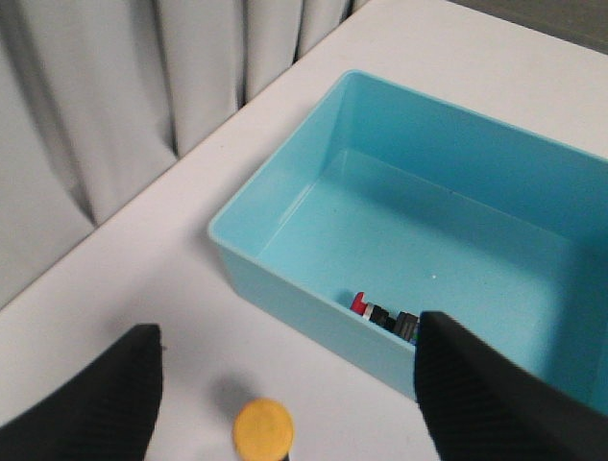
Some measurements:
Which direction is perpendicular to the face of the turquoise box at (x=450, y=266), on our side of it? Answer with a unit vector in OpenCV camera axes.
[0.01, -0.55, -0.83]
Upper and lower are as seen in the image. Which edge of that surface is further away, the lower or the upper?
The upper edge.
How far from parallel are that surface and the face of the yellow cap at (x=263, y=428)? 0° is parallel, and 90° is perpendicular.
2 deg.
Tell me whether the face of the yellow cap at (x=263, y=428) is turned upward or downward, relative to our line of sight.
Upward.
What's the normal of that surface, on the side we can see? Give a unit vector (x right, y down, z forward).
[-0.02, -0.53, -0.85]
